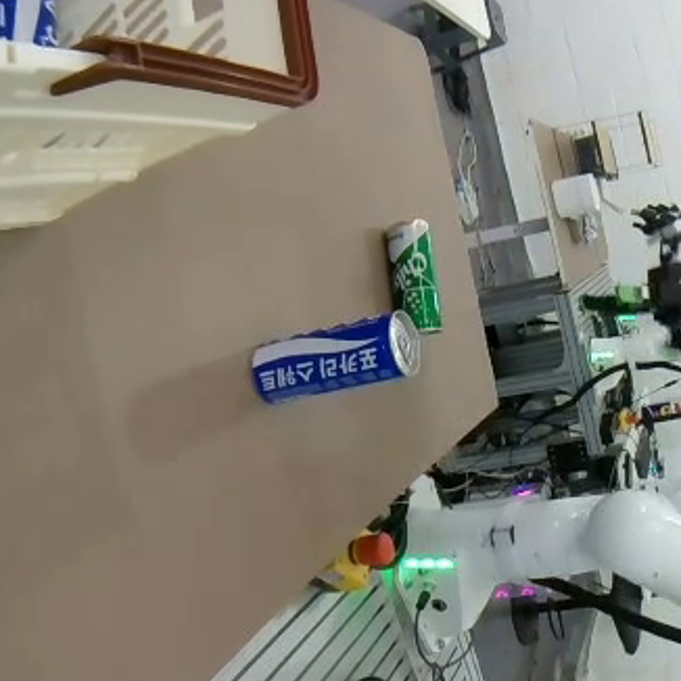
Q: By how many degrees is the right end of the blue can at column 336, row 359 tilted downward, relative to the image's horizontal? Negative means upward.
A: -12
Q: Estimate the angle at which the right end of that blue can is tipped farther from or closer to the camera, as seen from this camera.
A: Closer by 26 degrees
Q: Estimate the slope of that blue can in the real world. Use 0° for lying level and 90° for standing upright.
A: 86 degrees
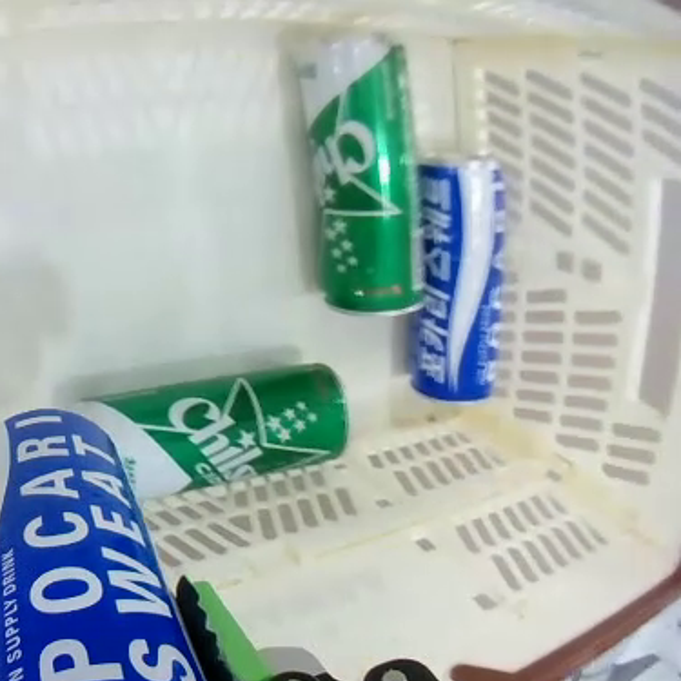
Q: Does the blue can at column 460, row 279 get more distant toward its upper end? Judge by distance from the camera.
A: No
